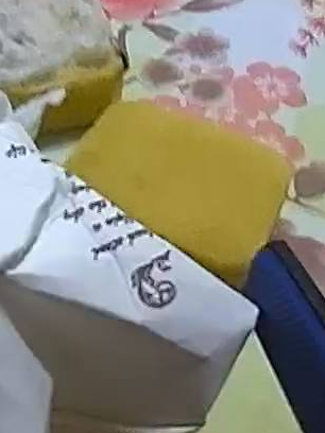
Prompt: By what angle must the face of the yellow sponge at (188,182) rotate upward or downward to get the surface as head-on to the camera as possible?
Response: Turn it down by 36°

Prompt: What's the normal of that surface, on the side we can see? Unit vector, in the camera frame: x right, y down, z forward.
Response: (0.08, -0.55, -0.83)

